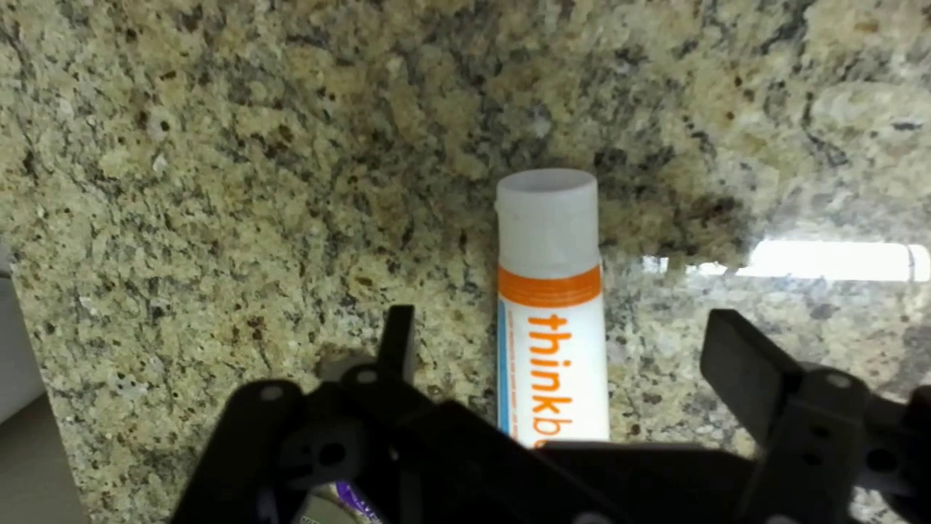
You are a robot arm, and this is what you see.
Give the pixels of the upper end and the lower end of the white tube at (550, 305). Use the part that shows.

(546, 169) and (554, 446)

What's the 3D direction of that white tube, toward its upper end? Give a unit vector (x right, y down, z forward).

(-0.08, -0.93, -0.35)

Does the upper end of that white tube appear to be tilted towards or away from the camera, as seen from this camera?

Towards

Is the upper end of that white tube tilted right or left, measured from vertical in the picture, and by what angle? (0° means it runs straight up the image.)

Left by 2°

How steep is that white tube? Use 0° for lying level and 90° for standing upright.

4°

